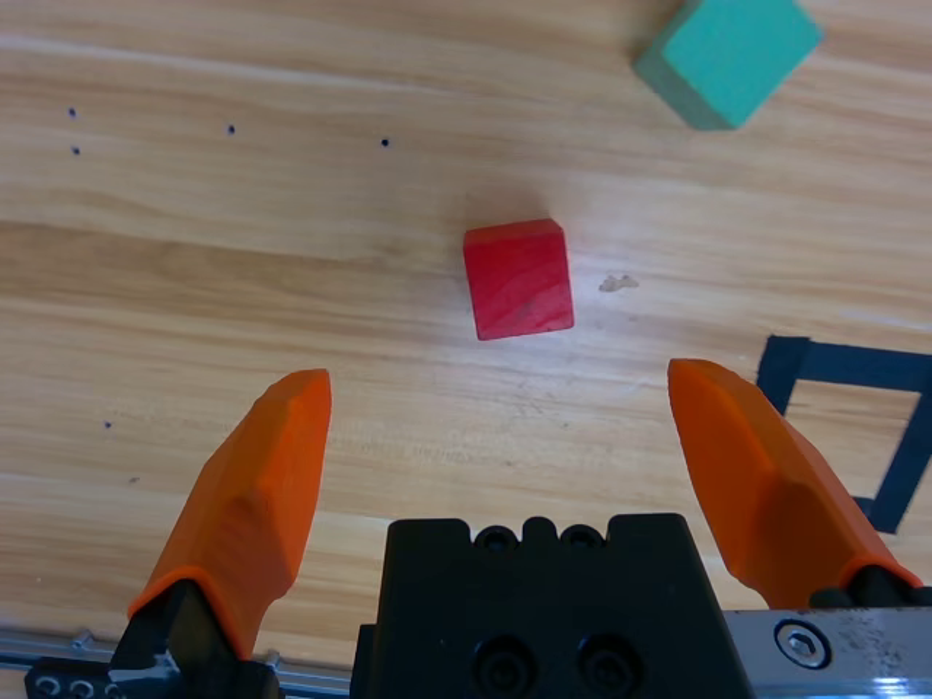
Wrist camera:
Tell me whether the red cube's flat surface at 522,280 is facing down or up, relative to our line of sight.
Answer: down
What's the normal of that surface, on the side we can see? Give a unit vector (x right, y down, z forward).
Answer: [-0.01, 0.30, -0.95]
